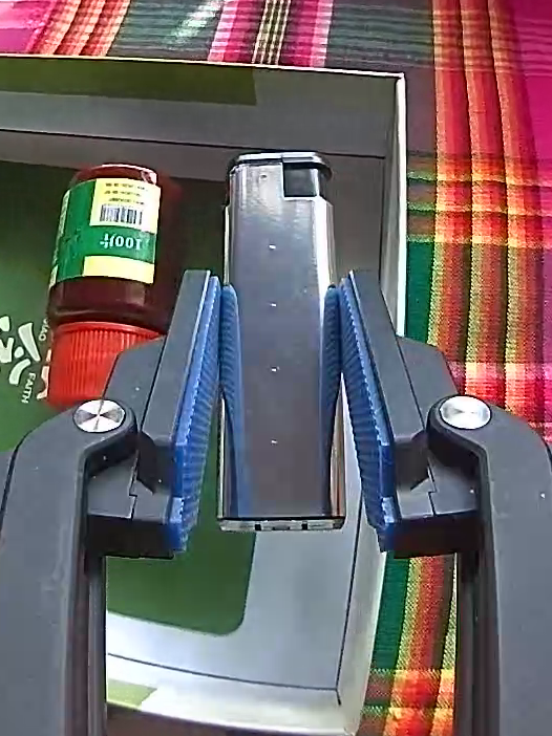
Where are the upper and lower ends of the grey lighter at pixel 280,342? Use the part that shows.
278,152 and 281,529
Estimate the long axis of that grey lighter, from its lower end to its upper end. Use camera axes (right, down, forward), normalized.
(-0.01, -0.96, 0.27)
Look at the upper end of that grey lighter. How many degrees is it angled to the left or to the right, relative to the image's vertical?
0 deg
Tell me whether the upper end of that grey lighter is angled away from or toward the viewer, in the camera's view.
away from the viewer
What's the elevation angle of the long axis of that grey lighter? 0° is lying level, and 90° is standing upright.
2 deg
